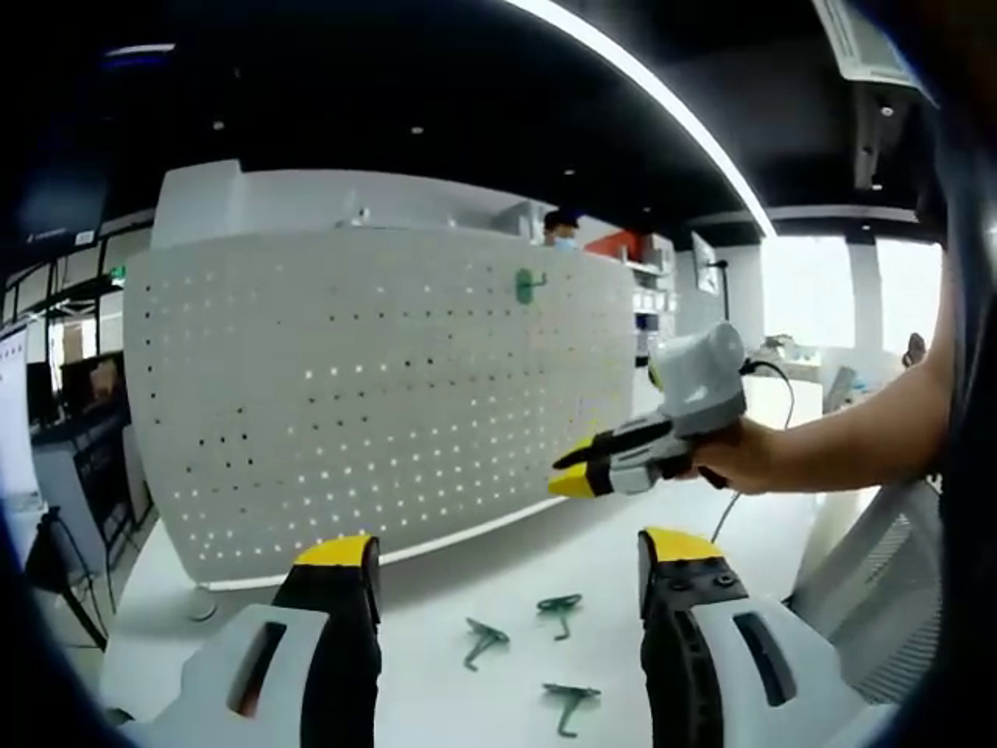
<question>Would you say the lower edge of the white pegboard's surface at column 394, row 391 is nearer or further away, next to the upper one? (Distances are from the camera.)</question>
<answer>further away</answer>
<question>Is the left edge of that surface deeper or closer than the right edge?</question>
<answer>closer</answer>
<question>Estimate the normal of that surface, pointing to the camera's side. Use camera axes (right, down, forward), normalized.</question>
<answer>[0.54, 0.10, -0.84]</answer>
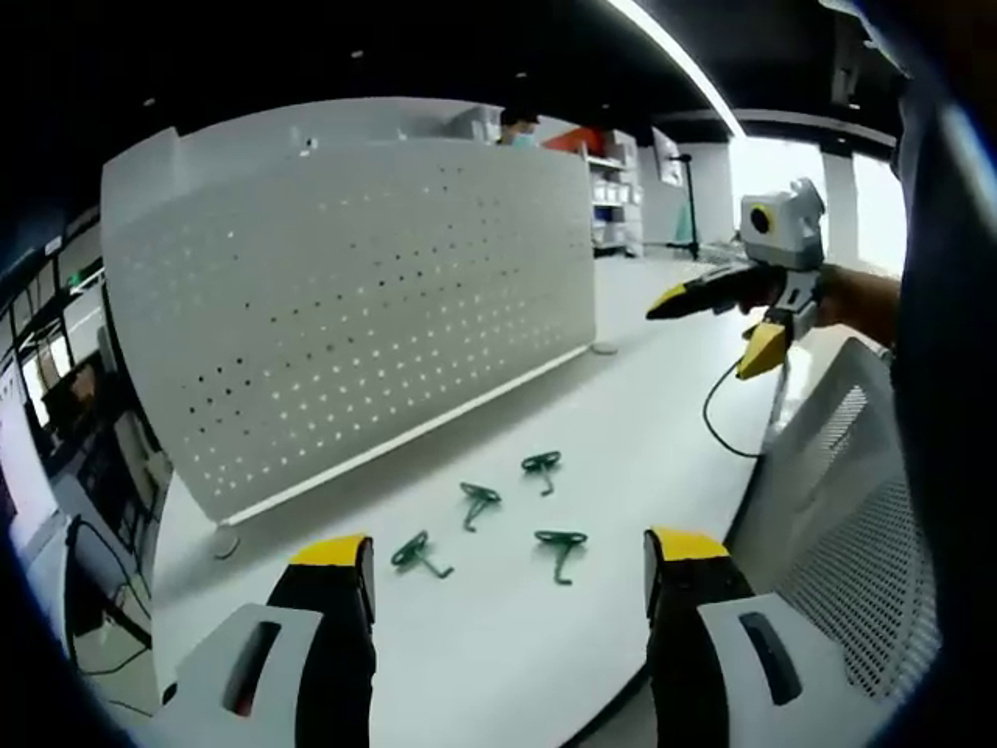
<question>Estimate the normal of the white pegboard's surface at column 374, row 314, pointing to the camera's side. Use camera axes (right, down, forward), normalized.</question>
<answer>[0.63, 0.26, -0.74]</answer>
